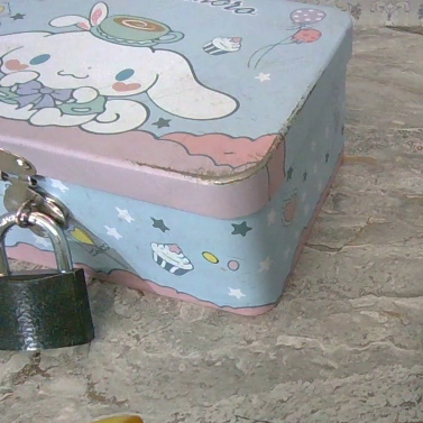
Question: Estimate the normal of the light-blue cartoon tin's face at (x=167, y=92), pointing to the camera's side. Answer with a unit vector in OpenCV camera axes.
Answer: [-0.18, -0.69, -0.71]

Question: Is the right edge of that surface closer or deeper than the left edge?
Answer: Closer

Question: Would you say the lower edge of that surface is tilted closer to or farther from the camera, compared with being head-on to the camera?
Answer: Closer

